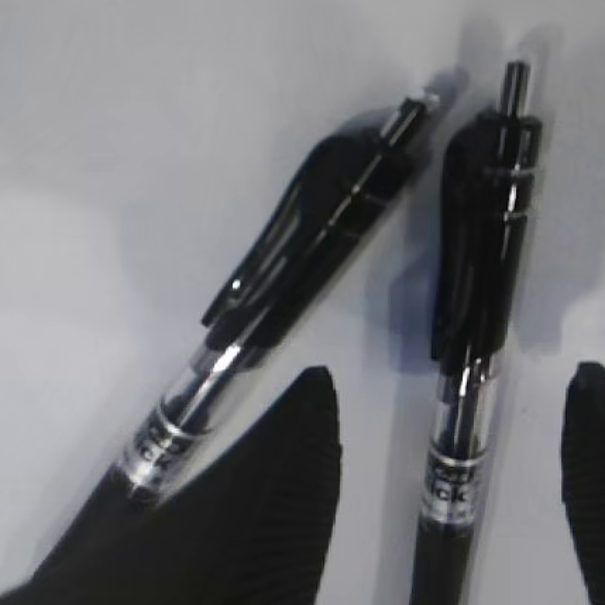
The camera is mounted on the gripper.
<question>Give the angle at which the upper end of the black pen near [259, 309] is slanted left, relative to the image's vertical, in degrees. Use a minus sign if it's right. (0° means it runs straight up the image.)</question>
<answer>-35</answer>
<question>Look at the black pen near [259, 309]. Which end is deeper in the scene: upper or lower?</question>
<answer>The lower end</answer>
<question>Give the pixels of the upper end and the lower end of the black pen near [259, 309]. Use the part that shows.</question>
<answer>[415, 85] and [67, 583]</answer>
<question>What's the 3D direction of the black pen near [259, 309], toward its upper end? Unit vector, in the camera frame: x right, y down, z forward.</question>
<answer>x=0.51, y=-0.74, z=-0.44</answer>
